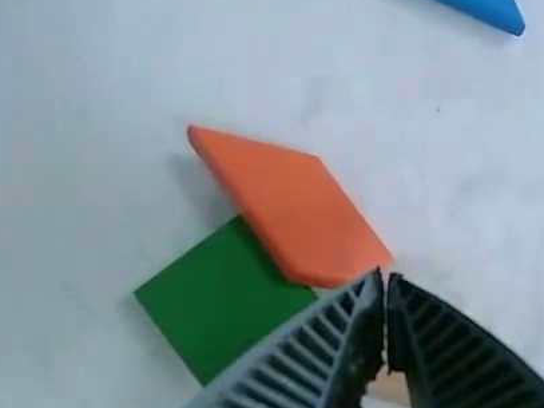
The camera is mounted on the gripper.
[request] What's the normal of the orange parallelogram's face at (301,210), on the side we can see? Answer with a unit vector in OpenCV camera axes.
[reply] [0.15, -0.37, -0.92]
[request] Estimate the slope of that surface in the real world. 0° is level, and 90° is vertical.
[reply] 23°
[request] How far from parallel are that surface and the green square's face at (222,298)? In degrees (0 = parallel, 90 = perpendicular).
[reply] 24°
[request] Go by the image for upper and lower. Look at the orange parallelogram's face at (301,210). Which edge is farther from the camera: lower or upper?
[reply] upper
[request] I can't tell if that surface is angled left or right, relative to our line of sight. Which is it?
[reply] right
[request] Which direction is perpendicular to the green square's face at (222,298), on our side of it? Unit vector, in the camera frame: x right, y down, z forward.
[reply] [-0.18, -0.14, -0.97]
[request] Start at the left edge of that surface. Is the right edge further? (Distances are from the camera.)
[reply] no
